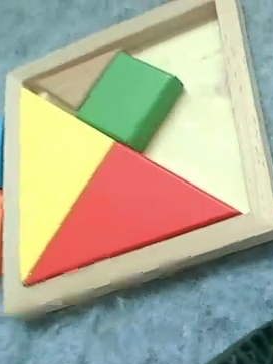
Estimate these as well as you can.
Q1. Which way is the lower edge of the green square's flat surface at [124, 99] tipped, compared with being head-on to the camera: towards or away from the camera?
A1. Towards the camera.

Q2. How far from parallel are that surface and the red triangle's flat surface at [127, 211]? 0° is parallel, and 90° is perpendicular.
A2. 2°.

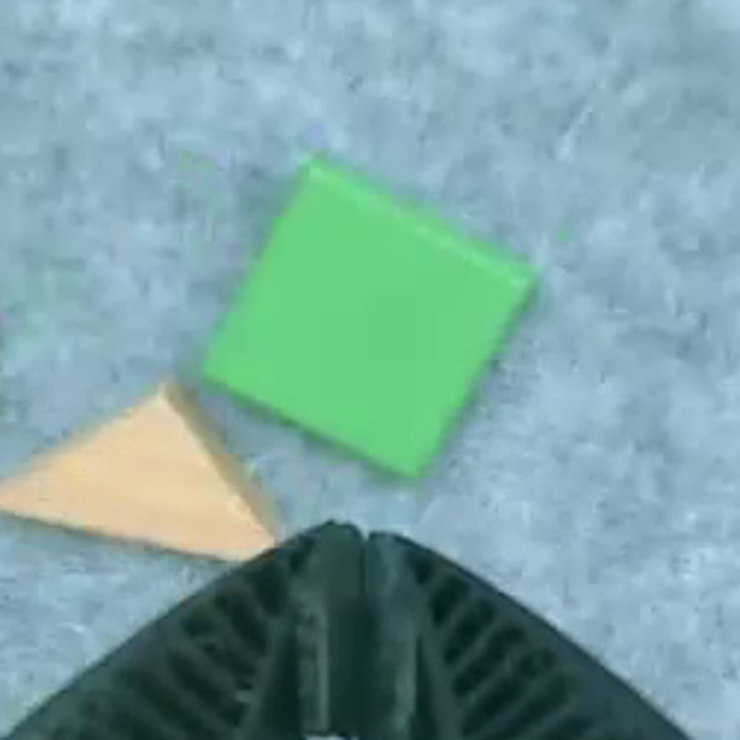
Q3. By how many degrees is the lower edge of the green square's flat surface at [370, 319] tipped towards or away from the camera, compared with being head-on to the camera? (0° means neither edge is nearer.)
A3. Away from the camera by 14°.

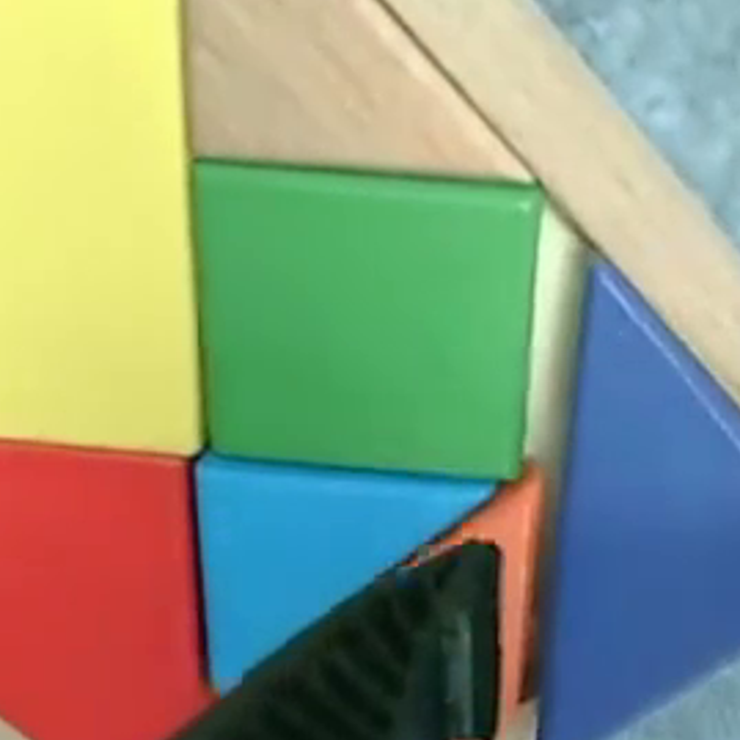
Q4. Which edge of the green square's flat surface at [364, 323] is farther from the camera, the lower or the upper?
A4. The lower edge.

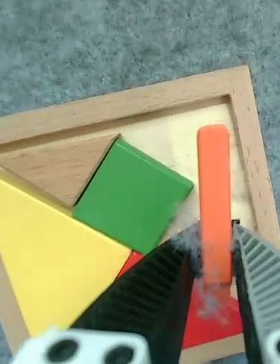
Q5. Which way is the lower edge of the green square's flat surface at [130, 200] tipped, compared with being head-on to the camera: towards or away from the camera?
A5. Away from the camera.

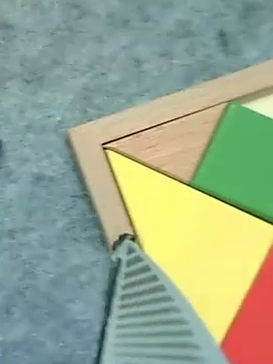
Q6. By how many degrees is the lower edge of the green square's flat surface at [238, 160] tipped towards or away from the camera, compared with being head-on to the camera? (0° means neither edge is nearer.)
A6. Towards the camera by 2°.

